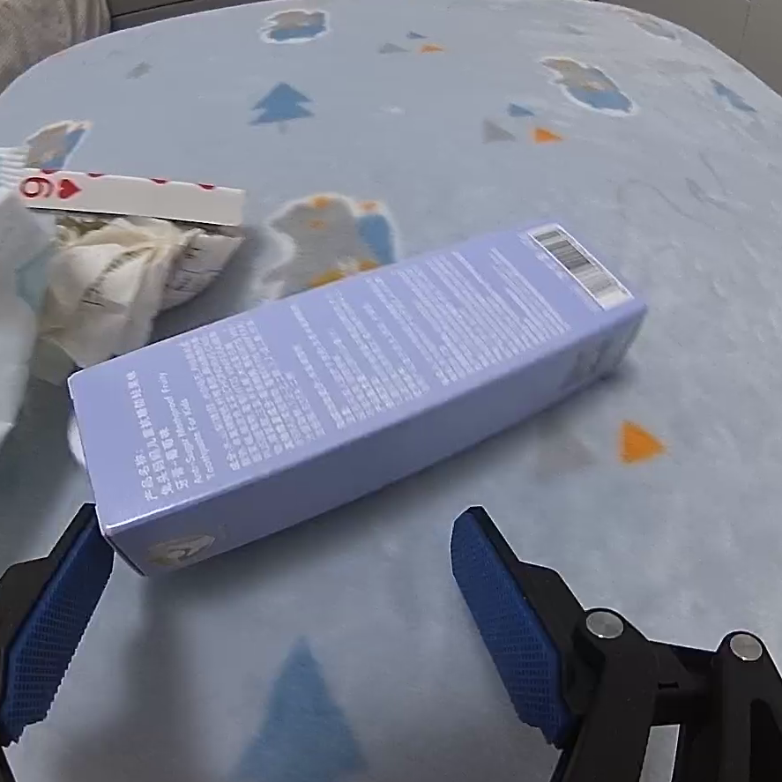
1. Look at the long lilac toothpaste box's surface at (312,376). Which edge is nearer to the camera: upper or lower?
lower
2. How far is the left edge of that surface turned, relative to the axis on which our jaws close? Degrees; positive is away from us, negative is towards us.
2
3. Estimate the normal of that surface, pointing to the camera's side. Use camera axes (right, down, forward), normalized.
x=0.12, y=-0.57, z=-0.81
